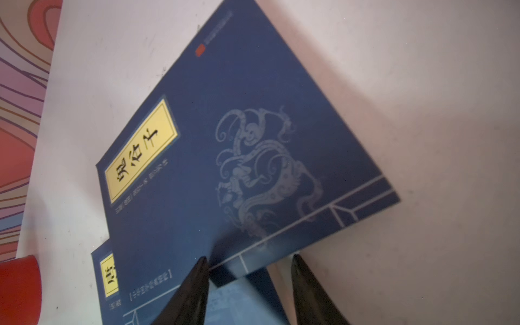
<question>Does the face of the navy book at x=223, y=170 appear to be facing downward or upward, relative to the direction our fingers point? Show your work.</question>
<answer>Normal (right, down, forward): x=-0.42, y=-0.06, z=-0.90
Fingers: x=-0.03, y=-0.45, z=0.89
Result: Upward</answer>
